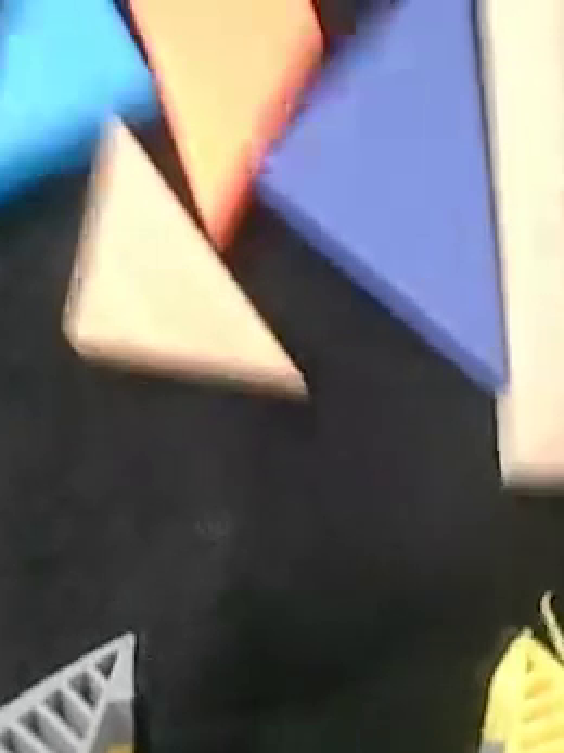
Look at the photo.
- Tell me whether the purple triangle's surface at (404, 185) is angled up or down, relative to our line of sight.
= Up
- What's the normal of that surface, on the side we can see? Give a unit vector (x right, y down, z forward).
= (0.03, -0.28, -0.96)
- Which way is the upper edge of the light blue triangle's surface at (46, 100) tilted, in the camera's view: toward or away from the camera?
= Away
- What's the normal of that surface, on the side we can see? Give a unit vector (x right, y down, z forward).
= (0.03, -0.32, -0.95)
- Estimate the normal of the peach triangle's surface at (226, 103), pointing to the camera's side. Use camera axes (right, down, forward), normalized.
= (0.04, -0.26, -0.96)
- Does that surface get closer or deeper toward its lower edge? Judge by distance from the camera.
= Closer
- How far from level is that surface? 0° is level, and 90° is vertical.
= 1°
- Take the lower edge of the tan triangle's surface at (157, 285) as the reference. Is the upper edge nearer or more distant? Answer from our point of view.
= More distant
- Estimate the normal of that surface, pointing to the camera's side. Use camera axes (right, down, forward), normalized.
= (0.04, -0.25, -0.97)
